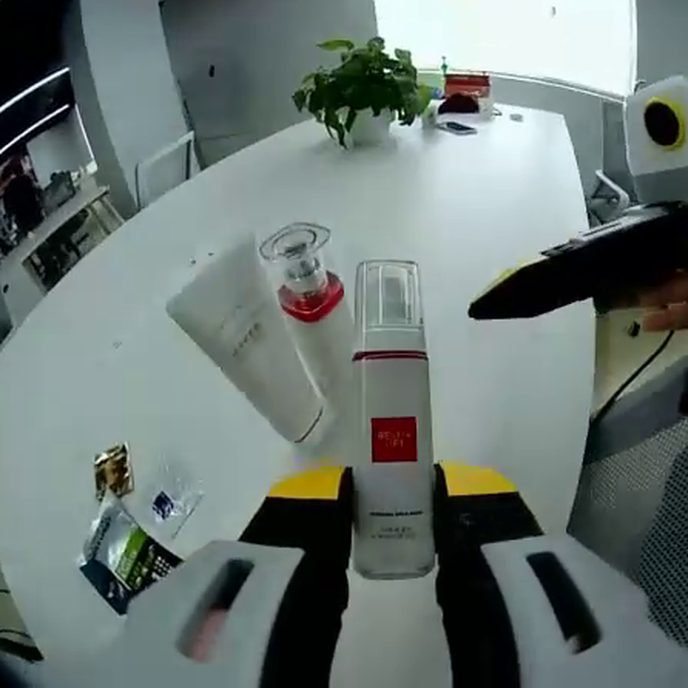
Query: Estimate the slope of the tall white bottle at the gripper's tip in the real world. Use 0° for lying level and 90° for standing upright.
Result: 21 degrees.
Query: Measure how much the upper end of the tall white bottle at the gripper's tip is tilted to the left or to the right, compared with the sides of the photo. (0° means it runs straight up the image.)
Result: 0 degrees.
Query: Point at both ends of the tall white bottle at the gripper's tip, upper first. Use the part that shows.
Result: column 390, row 260 and column 391, row 578
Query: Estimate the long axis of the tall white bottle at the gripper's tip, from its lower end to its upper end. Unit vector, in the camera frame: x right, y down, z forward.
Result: (0.04, -0.95, 0.32)
